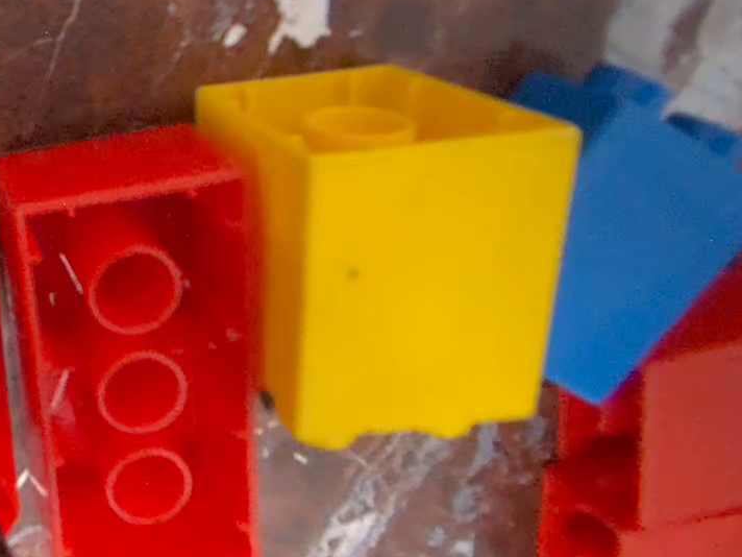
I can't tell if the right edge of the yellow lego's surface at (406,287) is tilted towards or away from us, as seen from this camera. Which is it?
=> away from us
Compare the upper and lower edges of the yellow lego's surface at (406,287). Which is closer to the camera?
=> the upper edge
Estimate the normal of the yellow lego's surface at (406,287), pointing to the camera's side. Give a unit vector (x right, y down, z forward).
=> [0.48, 0.46, -0.75]
